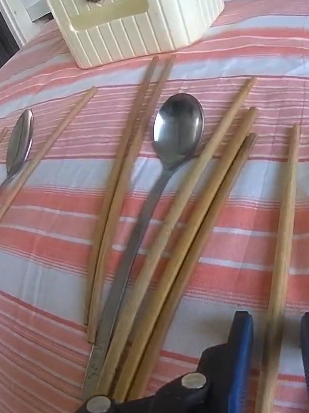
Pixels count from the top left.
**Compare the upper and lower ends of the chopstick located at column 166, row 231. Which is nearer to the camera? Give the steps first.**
Ends: upper column 254, row 77; lower column 98, row 393
Axis, lower to upper (right, down, forward): x=0.45, y=-0.82, z=0.35
Result: lower

